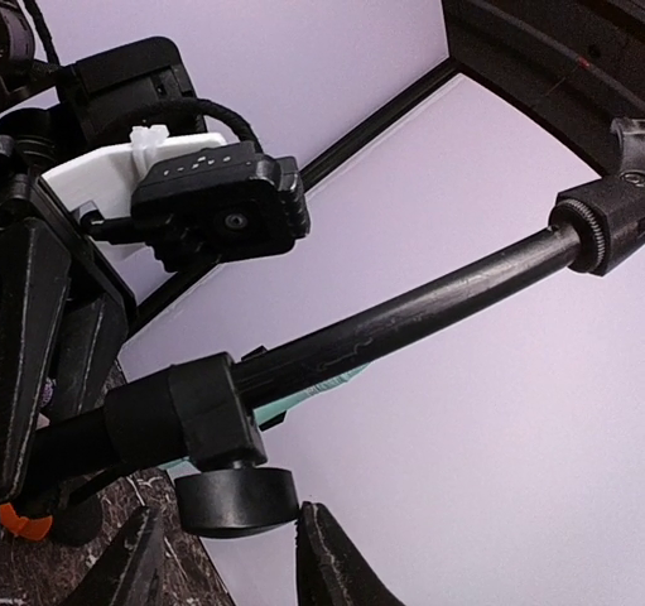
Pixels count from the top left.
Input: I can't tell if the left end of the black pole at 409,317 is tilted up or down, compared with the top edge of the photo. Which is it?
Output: down
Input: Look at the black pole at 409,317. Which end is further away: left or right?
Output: right
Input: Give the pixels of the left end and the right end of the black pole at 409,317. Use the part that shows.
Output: 238,391 and 576,232
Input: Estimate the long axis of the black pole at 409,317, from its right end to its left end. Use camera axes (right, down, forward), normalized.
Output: x=-0.91, y=0.39, z=-0.14
